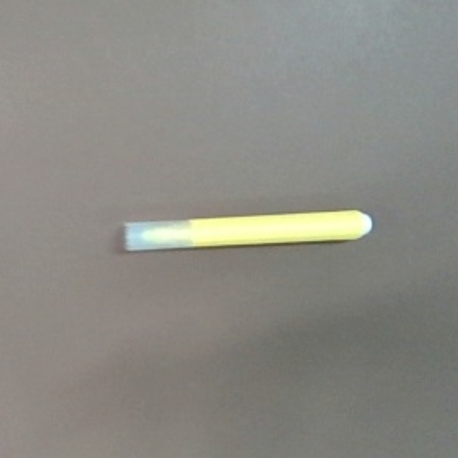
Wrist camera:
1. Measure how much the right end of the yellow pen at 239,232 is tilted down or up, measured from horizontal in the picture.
Up by 3 deg
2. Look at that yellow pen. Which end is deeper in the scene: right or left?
Right
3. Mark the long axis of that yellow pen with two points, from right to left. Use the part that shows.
372,224 and 121,238
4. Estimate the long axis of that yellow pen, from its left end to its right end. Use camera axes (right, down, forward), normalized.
[0.96, -0.04, 0.26]
